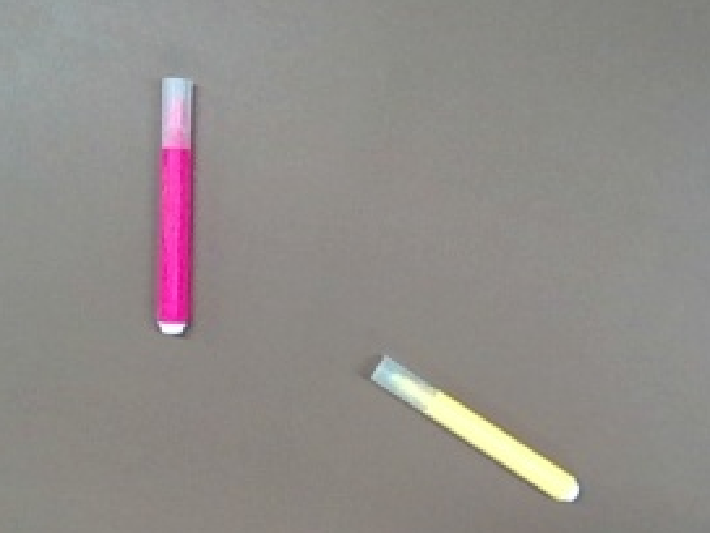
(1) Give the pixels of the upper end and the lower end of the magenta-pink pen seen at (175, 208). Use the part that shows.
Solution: (178, 78) and (173, 333)
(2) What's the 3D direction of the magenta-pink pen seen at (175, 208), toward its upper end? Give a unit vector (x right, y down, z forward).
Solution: (0.04, -1.00, -0.03)
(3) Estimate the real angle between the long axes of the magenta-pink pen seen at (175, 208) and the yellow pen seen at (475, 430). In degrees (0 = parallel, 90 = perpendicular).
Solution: 60°
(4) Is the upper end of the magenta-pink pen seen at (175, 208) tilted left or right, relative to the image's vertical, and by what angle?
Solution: 1° right
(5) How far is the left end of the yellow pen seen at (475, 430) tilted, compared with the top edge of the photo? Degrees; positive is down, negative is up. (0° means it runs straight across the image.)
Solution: -33
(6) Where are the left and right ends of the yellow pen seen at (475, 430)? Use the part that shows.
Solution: (376, 365) and (577, 496)
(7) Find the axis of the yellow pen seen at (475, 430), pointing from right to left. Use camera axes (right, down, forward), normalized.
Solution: (-0.84, -0.54, 0.00)
